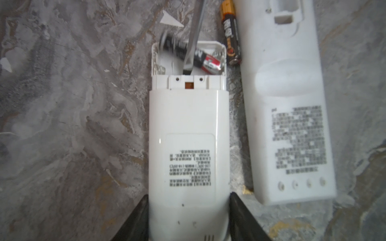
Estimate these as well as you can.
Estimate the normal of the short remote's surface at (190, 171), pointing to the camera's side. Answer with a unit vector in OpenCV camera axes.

x=0.07, y=-0.08, z=-0.99

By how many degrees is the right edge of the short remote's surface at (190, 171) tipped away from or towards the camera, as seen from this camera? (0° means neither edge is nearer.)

Away by 3 degrees.

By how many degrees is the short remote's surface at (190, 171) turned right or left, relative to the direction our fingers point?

Right by 2 degrees.

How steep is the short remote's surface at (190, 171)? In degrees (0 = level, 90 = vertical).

2 degrees.

